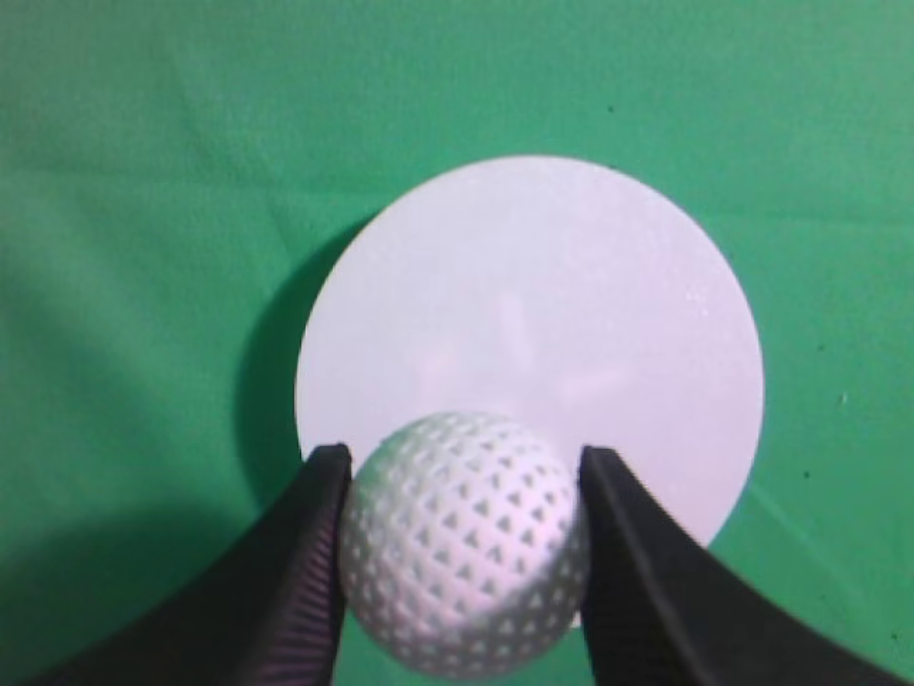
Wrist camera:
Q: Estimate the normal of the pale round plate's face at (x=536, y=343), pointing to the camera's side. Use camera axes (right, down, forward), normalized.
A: (0.02, 0.07, -1.00)
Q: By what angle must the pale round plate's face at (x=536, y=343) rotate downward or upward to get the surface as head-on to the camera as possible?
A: turn it upward by 4°
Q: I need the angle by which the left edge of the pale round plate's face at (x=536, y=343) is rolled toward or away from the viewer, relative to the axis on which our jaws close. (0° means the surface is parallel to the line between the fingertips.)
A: toward the viewer by 1°
